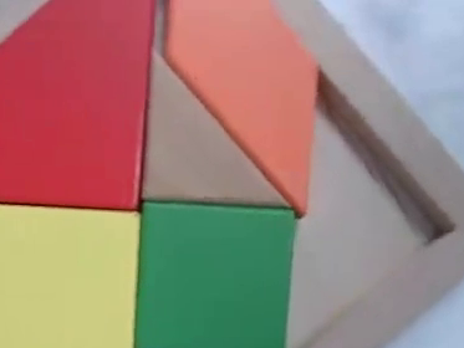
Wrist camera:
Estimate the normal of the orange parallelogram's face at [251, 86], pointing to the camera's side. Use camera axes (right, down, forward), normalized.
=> (0.15, -0.20, -0.97)
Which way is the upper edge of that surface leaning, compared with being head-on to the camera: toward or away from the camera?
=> Away from the camera
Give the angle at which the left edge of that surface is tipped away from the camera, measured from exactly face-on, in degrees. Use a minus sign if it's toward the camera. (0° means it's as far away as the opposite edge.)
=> -11
